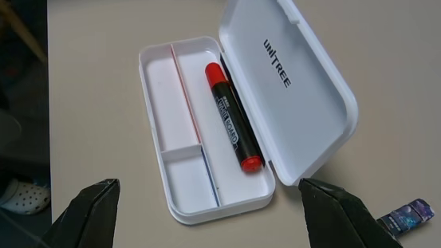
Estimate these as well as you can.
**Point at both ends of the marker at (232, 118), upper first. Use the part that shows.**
(210, 63) and (254, 172)

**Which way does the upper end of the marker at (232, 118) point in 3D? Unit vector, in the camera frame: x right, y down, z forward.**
[-0.28, -0.76, 0.59]

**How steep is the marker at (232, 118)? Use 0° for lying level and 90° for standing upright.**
0 degrees

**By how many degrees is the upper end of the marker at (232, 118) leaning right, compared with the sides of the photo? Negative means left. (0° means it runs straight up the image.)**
-22

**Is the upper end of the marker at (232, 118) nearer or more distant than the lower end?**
more distant

